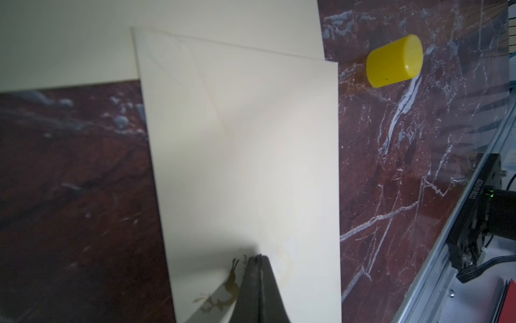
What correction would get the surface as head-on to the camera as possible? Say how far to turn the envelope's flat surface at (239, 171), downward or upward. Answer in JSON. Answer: {"turn": "up", "degrees": 8}
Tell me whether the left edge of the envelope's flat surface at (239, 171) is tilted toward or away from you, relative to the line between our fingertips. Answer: toward
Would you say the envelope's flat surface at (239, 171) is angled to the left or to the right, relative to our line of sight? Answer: right
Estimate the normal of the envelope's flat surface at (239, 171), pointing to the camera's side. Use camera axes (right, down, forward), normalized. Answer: [0.48, 0.08, -0.87]
